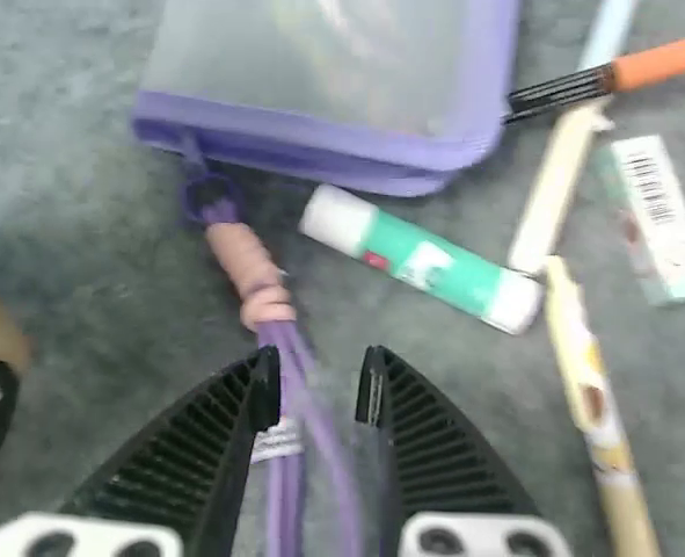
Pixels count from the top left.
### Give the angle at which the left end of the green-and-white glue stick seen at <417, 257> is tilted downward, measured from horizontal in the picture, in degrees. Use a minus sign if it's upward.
-26

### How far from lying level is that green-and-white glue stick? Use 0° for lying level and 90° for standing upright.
1°

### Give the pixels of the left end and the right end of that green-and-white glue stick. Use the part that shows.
<308, 204> and <535, 314>

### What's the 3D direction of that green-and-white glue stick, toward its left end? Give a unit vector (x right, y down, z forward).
(-0.89, -0.44, 0.06)

